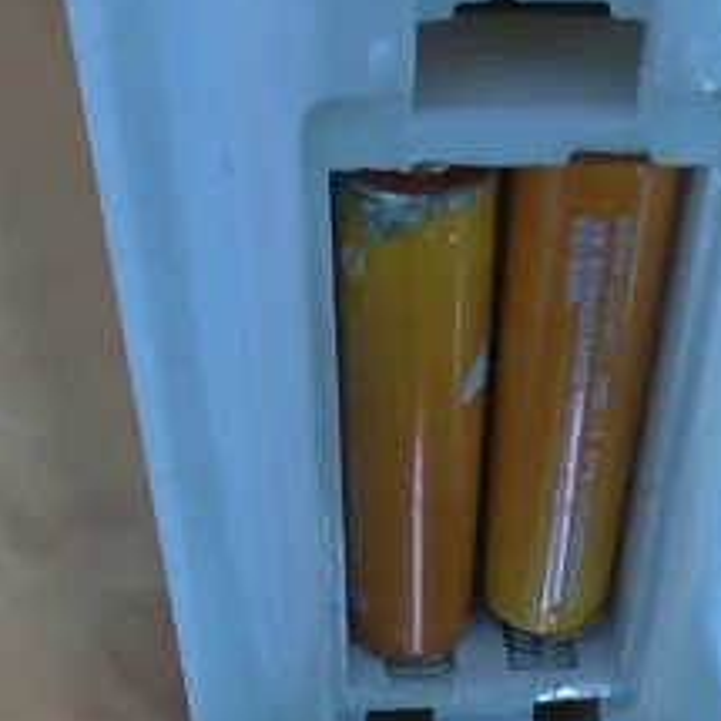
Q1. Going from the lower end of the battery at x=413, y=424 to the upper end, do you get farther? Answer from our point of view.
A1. No

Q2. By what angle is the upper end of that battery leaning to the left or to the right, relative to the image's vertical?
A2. 1 deg right

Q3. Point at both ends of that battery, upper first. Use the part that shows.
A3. x=415, y=168 and x=411, y=669

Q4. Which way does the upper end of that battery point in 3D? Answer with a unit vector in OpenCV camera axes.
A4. (-0.01, -0.82, -0.57)

